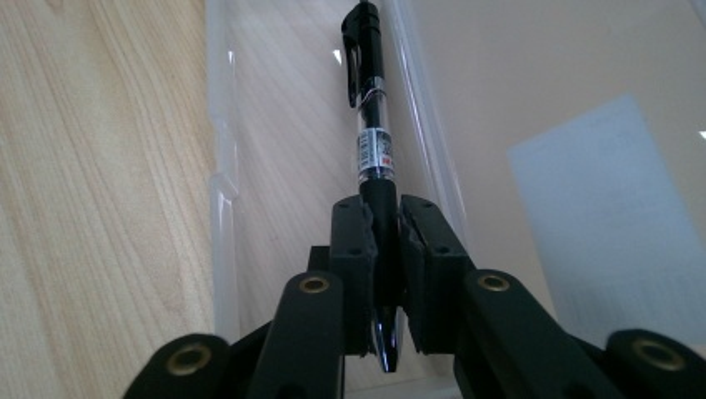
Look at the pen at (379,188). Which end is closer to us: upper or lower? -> lower
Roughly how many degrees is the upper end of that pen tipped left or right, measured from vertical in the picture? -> 6 degrees left
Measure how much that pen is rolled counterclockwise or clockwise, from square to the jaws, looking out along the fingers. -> 5 degrees counterclockwise
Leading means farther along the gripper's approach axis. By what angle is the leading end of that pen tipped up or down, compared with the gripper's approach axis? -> 50 degrees up
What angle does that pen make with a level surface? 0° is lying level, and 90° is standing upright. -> 4 degrees
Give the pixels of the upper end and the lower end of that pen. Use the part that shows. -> (360,1) and (396,371)
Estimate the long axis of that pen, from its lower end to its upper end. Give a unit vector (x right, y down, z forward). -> [-0.06, -0.93, 0.37]
